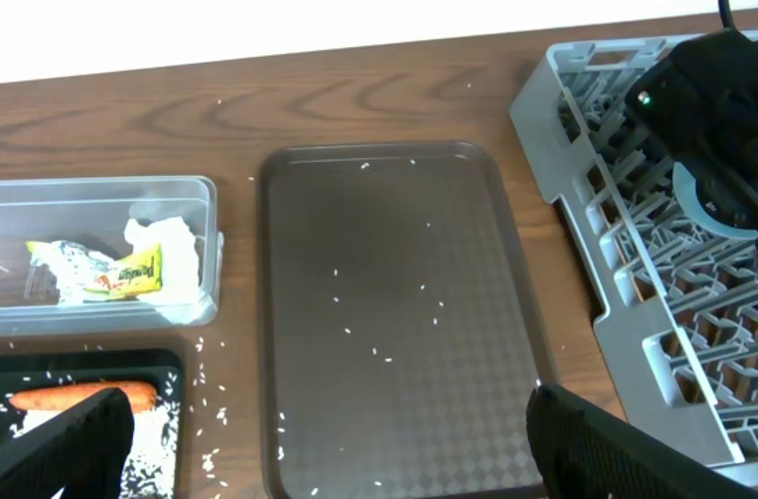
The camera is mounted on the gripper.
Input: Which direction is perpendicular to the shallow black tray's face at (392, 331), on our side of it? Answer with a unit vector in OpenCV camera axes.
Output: x=0.14, y=-0.42, z=-0.90
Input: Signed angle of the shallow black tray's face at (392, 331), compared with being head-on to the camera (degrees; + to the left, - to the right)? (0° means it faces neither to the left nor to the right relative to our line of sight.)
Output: -10
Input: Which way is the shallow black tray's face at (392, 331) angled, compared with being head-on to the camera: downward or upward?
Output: Up
